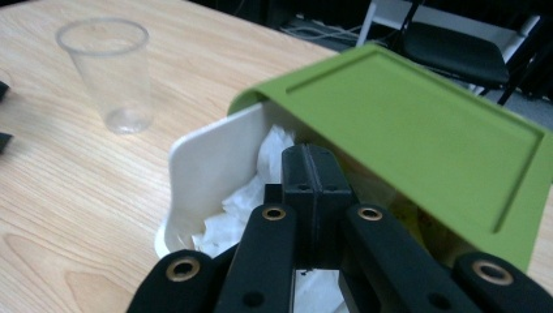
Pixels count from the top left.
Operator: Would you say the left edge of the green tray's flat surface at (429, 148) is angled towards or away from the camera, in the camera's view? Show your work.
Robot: Normal (right, down, forward): (0.15, -0.70, -0.70)
Result: Towards the camera
